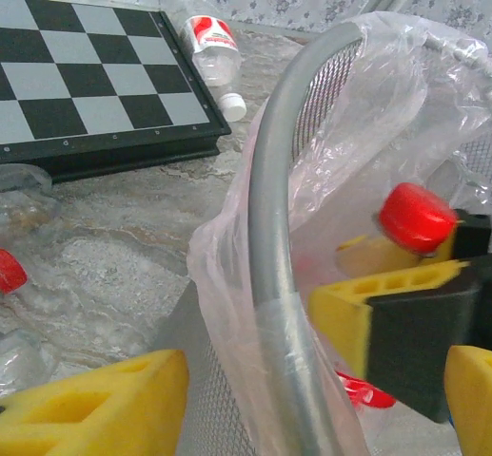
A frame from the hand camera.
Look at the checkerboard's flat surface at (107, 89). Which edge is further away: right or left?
right
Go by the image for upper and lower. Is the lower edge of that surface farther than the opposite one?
no
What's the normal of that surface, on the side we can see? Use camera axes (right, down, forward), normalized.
x=0.38, y=-0.44, z=-0.81
